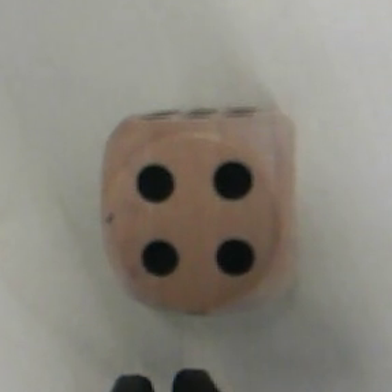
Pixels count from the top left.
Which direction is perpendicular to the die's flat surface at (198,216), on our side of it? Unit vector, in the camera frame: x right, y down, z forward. [-0.12, 0.13, -0.98]
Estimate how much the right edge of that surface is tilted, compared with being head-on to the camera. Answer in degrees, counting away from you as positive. -7
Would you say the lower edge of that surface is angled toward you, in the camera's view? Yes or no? No.
